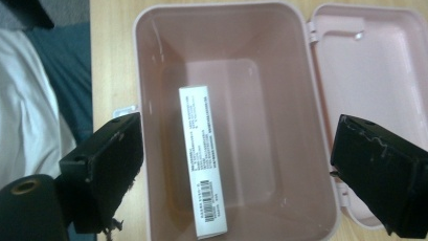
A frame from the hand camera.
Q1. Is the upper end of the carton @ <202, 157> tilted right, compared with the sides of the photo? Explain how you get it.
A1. Ends: upper <192, 86>; lower <213, 236>
Result: no

